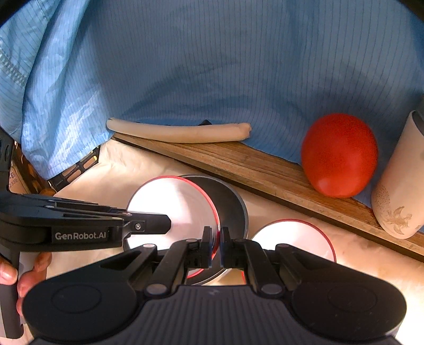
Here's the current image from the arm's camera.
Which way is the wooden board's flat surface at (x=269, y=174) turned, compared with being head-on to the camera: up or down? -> up
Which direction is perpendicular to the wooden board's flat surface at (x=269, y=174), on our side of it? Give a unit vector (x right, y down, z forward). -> [-0.19, -0.66, -0.73]
